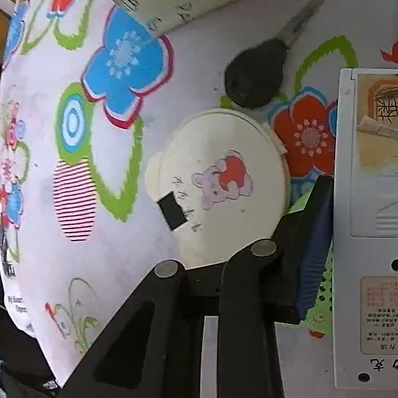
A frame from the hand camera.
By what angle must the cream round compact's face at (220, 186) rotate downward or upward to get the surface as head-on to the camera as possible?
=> turn it down by 3 deg
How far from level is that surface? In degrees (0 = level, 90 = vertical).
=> 1 deg
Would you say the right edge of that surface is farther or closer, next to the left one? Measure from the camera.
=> closer
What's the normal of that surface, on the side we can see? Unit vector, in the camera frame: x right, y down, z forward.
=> x=-0.53, y=-0.01, z=-0.85
